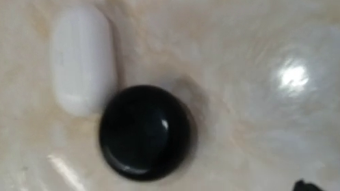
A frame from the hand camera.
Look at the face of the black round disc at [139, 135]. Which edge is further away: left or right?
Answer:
the left edge
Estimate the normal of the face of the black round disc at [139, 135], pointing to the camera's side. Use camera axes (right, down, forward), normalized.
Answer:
[-0.35, -0.10, -0.93]
